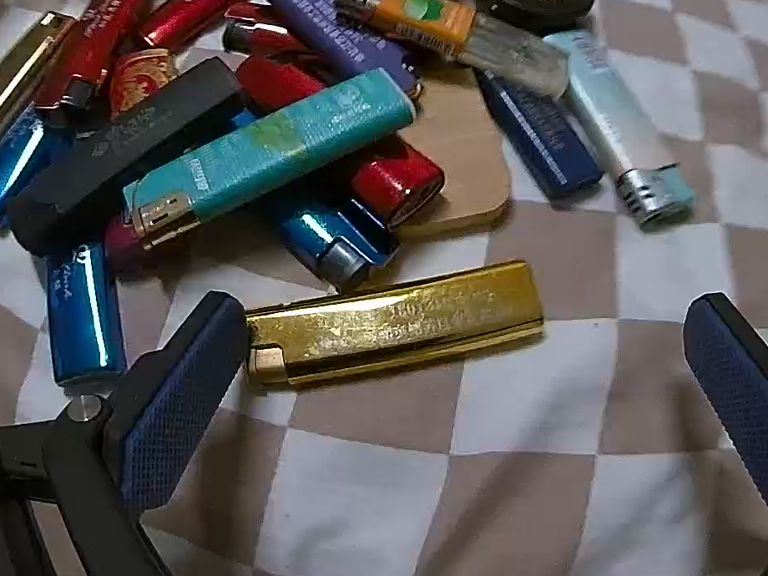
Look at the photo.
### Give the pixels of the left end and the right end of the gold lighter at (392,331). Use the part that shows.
(243,356) and (540,297)

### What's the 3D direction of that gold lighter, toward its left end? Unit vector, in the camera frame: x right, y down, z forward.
[-0.98, 0.19, -0.09]

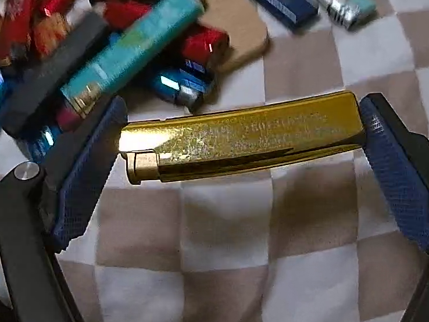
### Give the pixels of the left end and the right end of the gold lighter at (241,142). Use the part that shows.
(120,155) and (361,118)

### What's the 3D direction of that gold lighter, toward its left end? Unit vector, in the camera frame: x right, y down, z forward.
[-0.99, 0.14, 0.03]

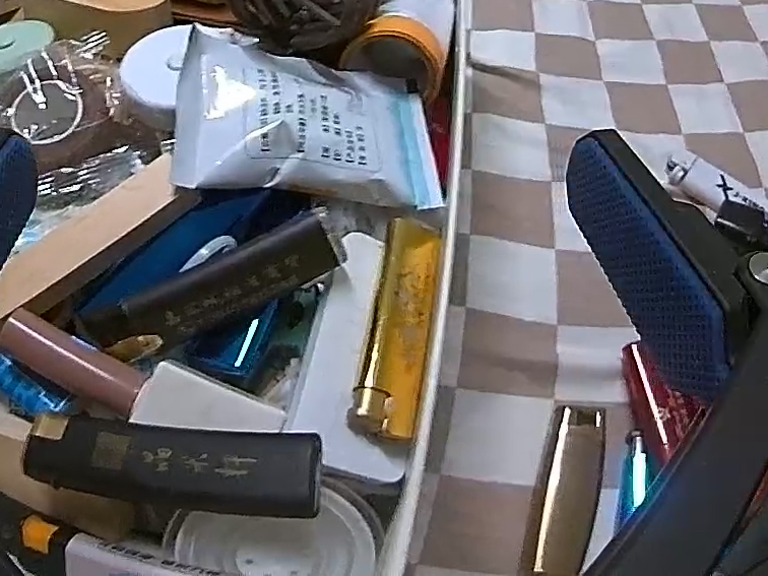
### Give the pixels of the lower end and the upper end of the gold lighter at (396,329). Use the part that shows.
(375,438) and (414,218)

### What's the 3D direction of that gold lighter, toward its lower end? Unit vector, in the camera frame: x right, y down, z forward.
[-0.14, 0.85, -0.51]

